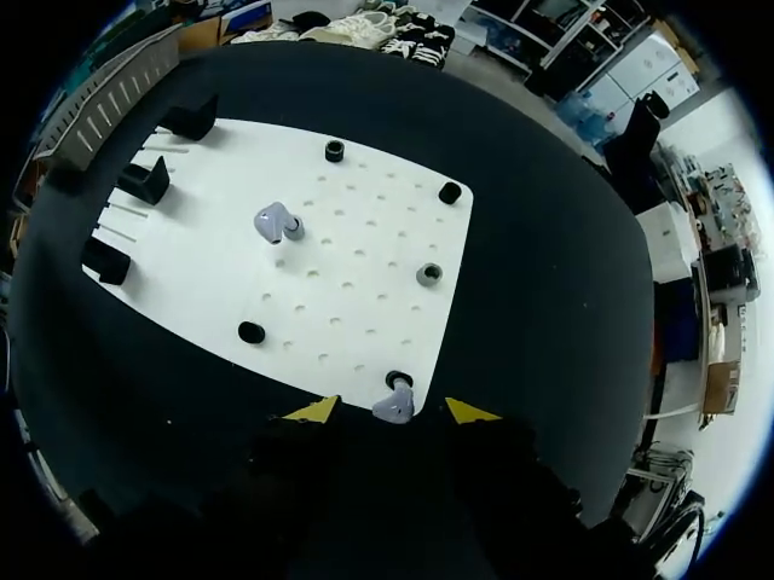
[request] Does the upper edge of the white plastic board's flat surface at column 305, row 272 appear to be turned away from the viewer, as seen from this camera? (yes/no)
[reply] yes
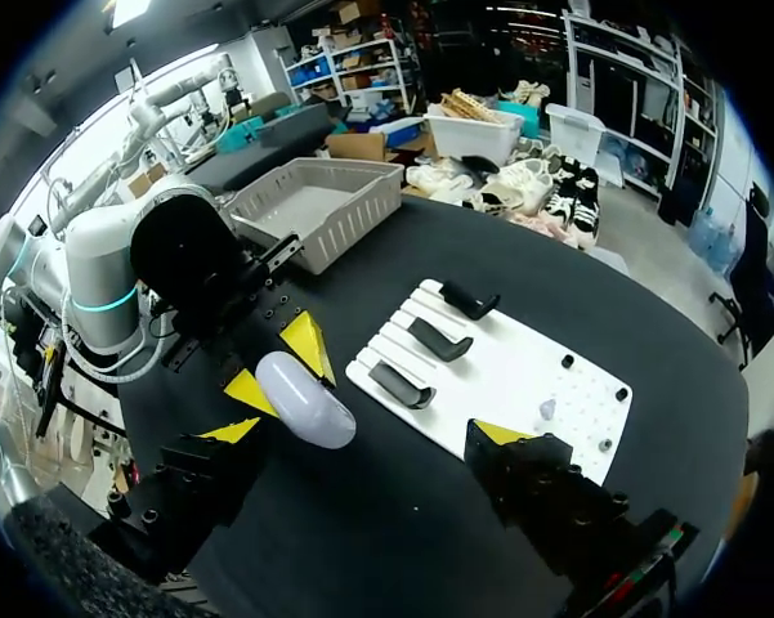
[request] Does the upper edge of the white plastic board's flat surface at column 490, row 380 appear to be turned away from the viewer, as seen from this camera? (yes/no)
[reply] yes
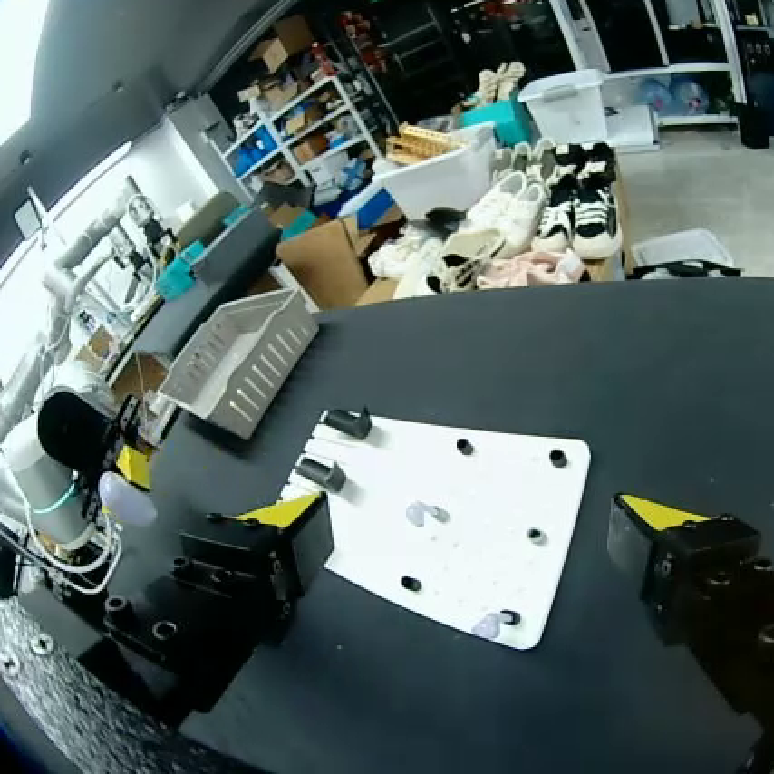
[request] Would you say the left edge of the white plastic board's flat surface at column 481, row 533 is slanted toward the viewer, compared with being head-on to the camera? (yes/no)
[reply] no
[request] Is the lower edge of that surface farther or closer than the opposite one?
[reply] closer
